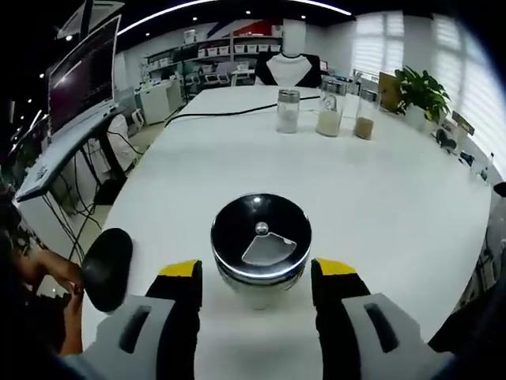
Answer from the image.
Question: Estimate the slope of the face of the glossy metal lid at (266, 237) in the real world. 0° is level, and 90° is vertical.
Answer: 11°

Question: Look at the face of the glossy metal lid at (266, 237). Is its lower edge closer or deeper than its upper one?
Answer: closer

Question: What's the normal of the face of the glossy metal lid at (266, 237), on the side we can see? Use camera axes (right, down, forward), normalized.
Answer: (0.01, -0.58, -0.81)

